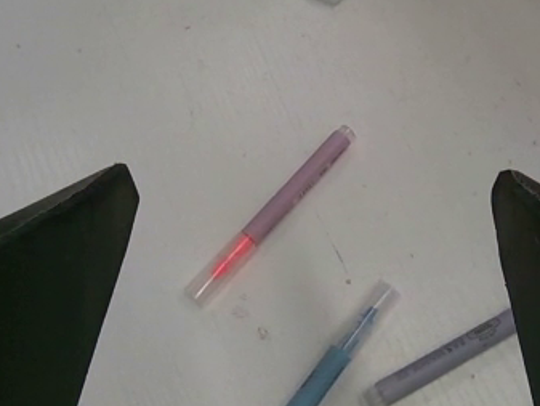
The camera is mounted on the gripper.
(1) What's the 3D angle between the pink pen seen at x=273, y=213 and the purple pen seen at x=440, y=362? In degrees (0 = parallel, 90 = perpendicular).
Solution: 24 deg.
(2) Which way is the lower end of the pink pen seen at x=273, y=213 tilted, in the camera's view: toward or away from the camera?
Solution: Toward.
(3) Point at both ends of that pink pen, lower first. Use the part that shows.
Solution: x=192, y=300 and x=350, y=130
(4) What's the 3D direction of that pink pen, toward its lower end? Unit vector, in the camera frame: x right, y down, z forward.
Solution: [-0.67, 0.71, -0.21]
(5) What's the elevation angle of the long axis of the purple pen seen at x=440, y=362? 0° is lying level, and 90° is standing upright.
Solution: 0 deg.
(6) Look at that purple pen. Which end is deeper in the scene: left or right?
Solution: The right end.
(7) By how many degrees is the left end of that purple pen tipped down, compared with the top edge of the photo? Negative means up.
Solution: 29
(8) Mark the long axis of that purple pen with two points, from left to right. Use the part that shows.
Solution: x=363, y=404 and x=516, y=320
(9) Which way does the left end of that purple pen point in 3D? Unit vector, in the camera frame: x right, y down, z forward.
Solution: [-0.91, 0.40, -0.08]
